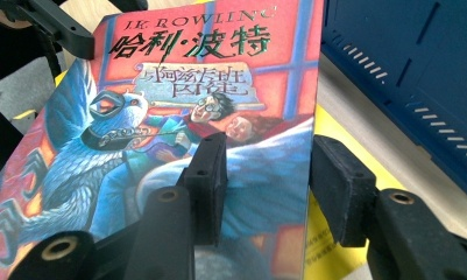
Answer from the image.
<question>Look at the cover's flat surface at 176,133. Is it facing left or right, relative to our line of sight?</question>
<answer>left</answer>
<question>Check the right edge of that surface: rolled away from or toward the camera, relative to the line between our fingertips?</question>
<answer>toward the camera</answer>
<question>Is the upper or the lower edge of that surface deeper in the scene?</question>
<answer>the upper edge</answer>
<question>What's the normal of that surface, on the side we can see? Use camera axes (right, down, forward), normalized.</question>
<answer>[-0.25, -0.49, -0.83]</answer>
